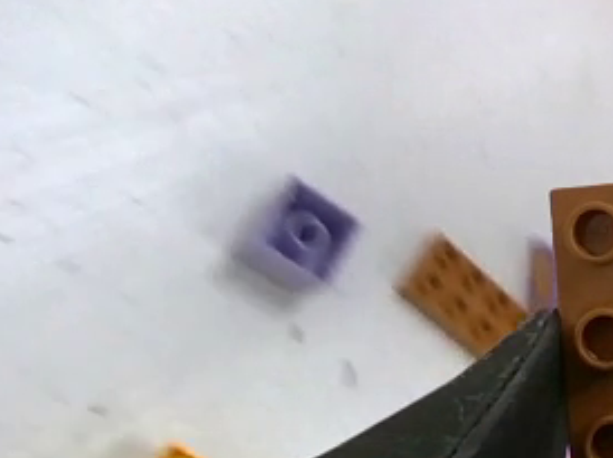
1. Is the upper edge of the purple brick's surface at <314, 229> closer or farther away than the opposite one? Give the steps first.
Normal (right, down, forward): x=0.33, y=-0.16, z=-0.93
Result: Farther away.
